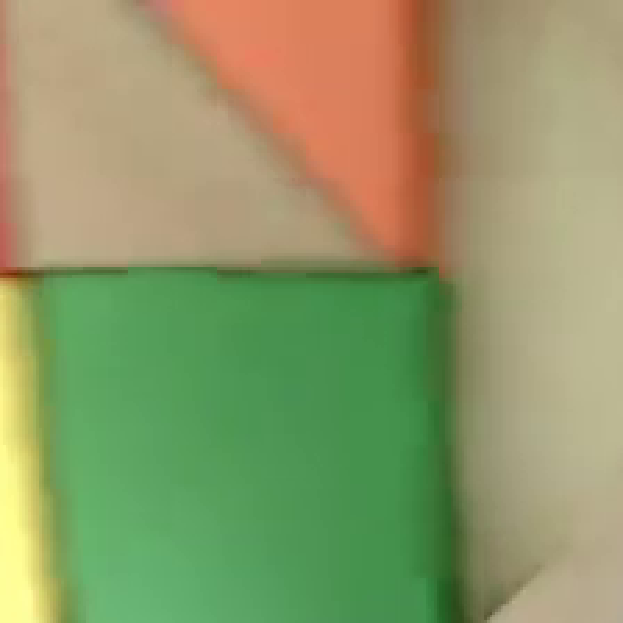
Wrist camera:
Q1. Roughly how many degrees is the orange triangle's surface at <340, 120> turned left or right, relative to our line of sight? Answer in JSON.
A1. {"direction": "left", "degrees": 19}

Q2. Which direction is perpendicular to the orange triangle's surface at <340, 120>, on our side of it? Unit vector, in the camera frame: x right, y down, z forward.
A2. (-0.35, 0.17, -0.92)

